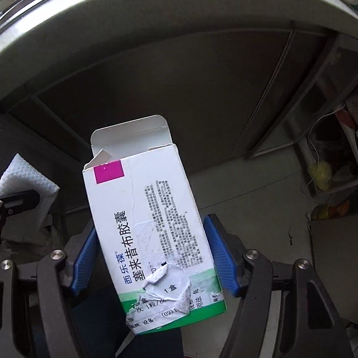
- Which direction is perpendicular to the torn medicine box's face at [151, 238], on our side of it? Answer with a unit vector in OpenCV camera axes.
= [0.10, -0.22, -0.97]
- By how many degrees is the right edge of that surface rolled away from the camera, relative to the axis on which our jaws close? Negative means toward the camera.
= -1
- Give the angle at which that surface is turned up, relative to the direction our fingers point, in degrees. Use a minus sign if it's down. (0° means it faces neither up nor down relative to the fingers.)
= 31
